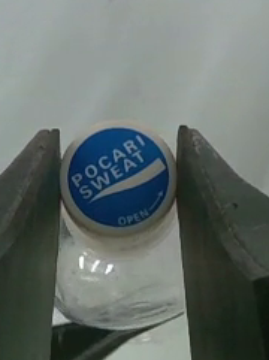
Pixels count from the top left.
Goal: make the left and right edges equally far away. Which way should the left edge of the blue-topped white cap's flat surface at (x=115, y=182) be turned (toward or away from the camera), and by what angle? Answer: Turn it 2 deg toward the camera.
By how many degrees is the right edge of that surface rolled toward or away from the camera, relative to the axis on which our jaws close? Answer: 0 deg.
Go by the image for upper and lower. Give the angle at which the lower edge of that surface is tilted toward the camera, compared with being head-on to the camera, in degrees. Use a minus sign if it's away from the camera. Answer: 5
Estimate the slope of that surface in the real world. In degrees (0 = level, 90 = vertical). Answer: 30 deg.
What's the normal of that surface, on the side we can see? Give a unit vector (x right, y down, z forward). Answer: (0.00, -0.09, -1.00)
